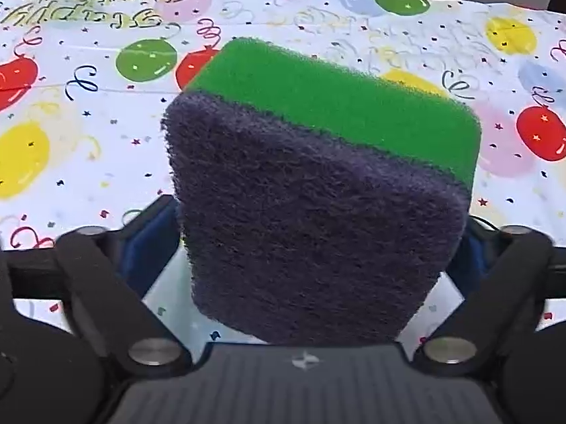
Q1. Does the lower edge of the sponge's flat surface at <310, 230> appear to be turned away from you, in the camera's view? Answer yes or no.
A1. yes

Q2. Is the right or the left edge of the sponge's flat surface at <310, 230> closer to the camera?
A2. right

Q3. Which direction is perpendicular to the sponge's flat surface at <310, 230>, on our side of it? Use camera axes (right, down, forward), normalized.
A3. x=-0.37, y=0.69, z=-0.63

